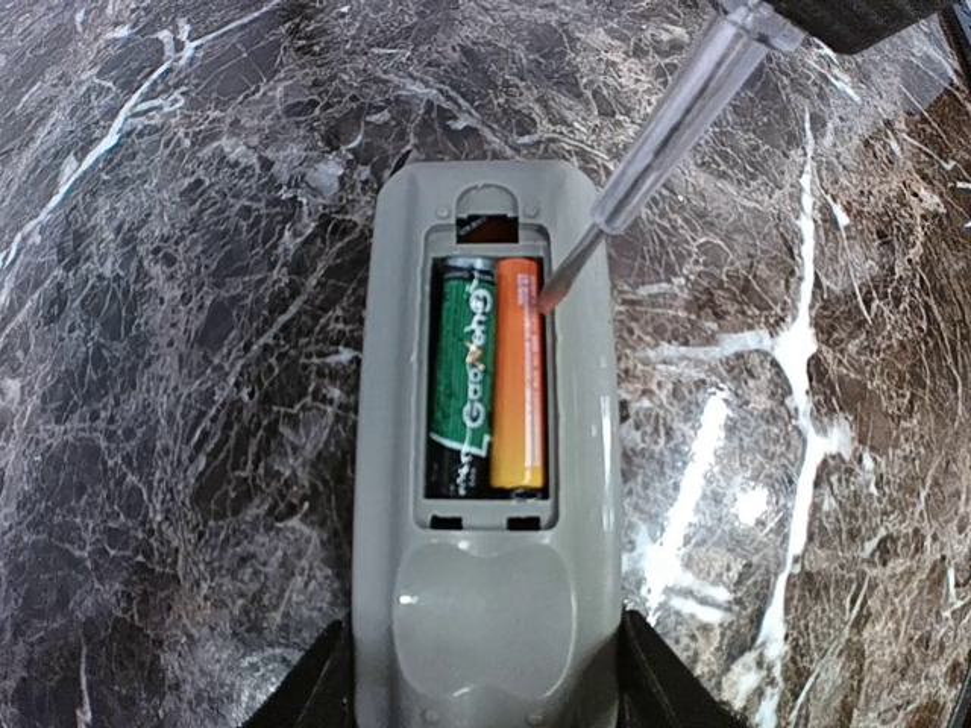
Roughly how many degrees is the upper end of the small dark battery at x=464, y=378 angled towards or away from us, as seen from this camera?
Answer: away by 13 deg
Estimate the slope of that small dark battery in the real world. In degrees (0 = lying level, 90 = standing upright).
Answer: 2 deg
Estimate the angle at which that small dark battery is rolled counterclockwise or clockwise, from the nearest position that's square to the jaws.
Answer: CW by 7 deg
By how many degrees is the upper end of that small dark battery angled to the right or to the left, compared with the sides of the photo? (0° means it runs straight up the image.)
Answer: right by 5 deg
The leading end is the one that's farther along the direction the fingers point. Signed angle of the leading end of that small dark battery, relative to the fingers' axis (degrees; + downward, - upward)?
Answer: -52
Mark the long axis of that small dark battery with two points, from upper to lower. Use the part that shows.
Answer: x=475, y=257 and x=453, y=499
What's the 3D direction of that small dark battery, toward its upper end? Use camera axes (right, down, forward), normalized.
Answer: (0.08, -0.96, 0.25)
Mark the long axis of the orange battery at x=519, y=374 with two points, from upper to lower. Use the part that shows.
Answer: x=517, y=259 and x=520, y=489
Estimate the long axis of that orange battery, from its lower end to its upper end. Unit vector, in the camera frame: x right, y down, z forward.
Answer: (0.00, -0.96, 0.28)
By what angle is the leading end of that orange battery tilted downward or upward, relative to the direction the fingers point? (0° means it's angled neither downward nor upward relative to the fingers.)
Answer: up by 50 deg
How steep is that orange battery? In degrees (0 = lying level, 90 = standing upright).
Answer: 1 deg
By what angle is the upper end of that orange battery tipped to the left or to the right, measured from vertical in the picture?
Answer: left by 1 deg
